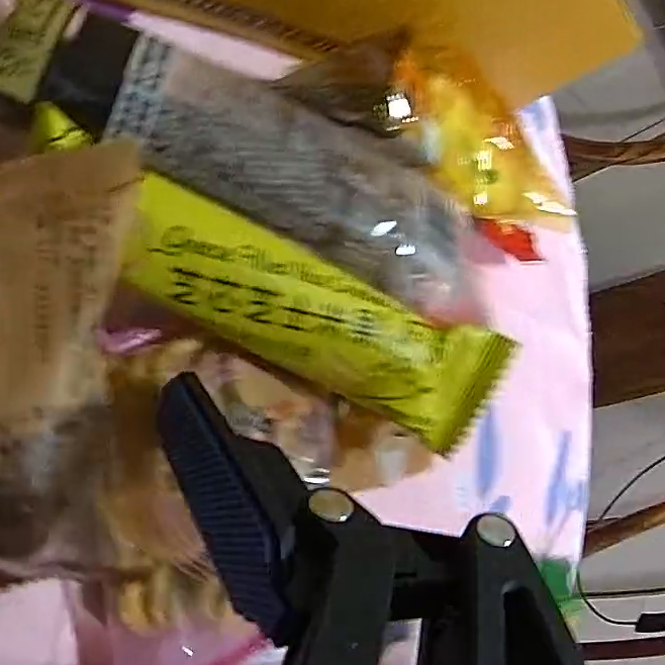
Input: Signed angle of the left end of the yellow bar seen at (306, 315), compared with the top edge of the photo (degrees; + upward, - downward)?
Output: 29
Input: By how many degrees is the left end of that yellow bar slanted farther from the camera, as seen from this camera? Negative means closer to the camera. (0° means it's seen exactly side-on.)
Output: -25
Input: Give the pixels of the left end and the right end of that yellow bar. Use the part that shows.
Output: (122, 217) and (483, 415)
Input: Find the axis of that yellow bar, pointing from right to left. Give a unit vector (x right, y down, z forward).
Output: x=-0.80, y=-0.43, z=-0.43
